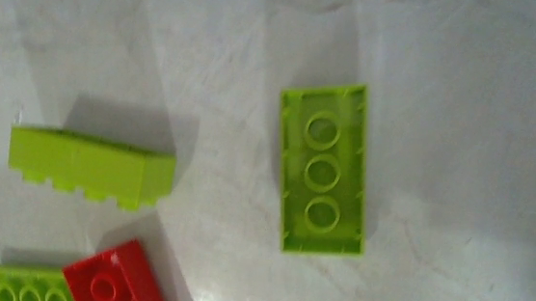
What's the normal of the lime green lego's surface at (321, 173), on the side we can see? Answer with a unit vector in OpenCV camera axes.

(-0.13, -0.03, -0.99)

